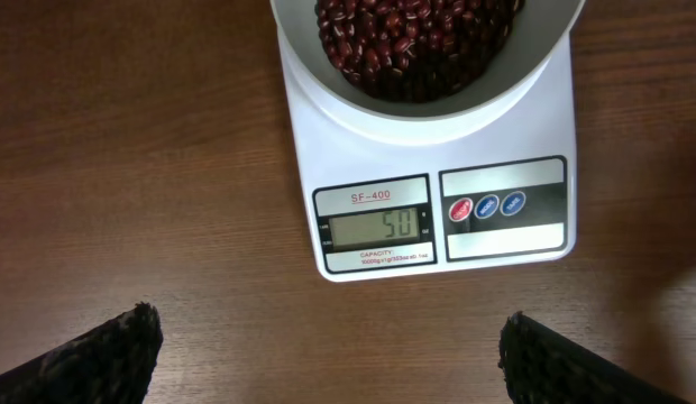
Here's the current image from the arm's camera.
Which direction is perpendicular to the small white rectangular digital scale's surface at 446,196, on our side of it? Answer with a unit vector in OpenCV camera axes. (-0.08, 0.24, -0.97)
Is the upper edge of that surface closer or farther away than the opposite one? Closer
